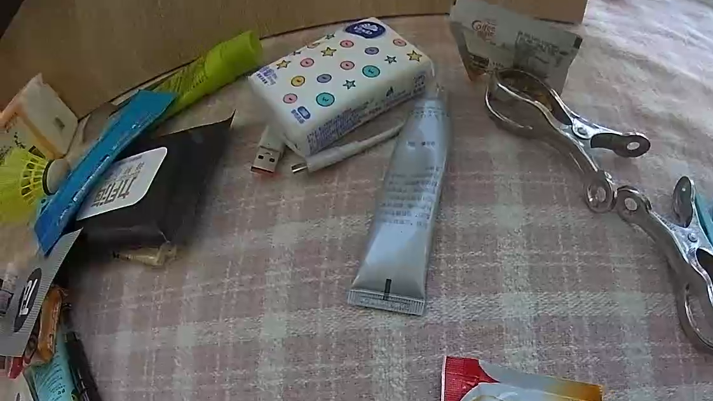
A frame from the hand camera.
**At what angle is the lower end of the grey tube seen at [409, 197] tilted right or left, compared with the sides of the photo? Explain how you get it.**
Ends: lower [386, 310]; upper [438, 87]
Result: 13 degrees left.

